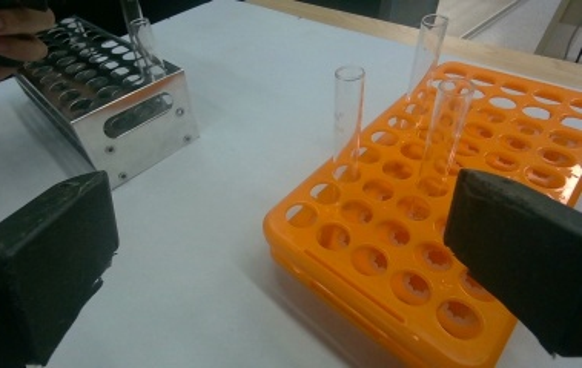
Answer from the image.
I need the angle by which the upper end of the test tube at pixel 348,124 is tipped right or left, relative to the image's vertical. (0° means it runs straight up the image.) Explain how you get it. Ends: upper 352,66; lower 343,180
Result: 5 degrees right
